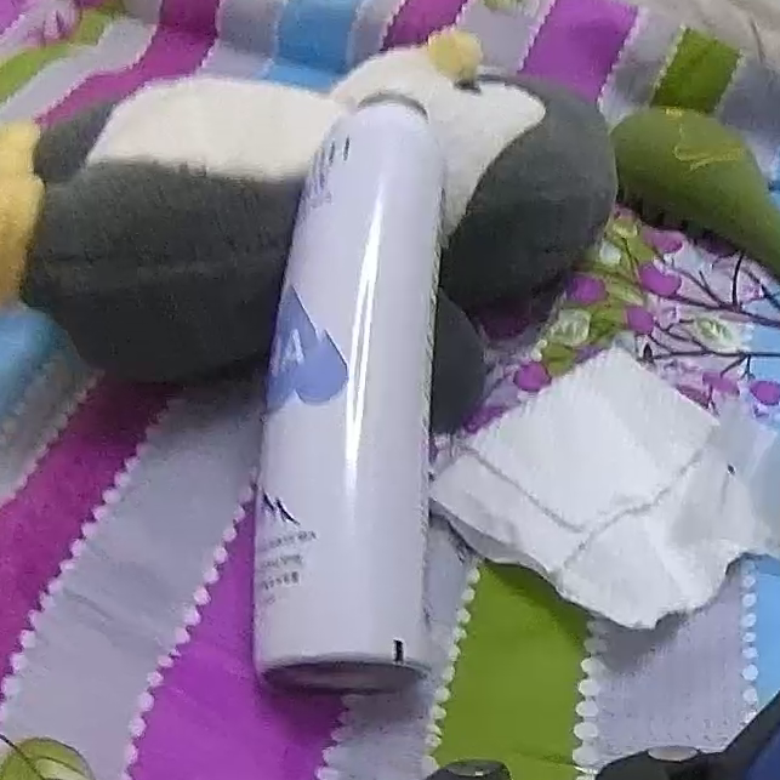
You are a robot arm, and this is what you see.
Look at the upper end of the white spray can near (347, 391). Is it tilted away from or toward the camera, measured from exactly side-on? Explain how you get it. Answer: Ends: upper (391, 97); lower (346, 689)
Axis, lower to upper (right, down, forward): [0.04, -0.88, 0.47]
Result: away
